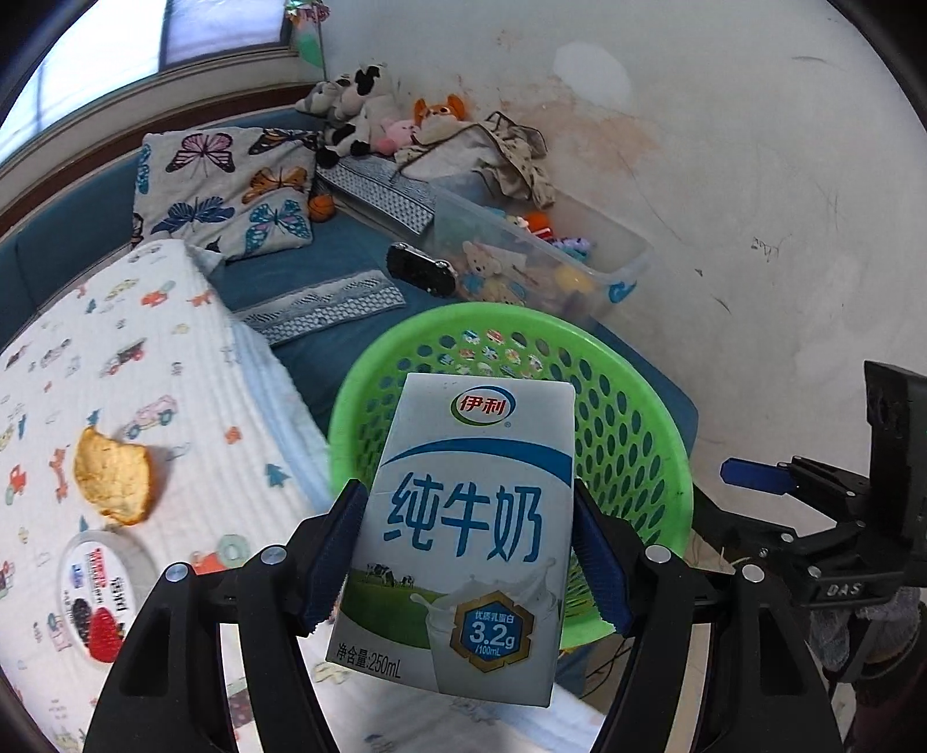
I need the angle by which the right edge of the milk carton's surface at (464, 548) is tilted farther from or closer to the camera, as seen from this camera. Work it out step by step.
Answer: Normal (right, down, forward): x=-0.08, y=-0.66, z=-0.74
Result: 5° closer to the camera
